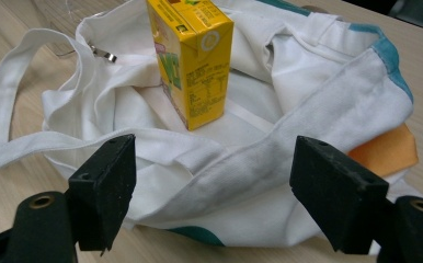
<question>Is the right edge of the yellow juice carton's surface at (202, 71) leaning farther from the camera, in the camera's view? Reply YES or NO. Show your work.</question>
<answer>Normal (right, down, forward): (0.51, 0.72, -0.48)
Result: YES</answer>
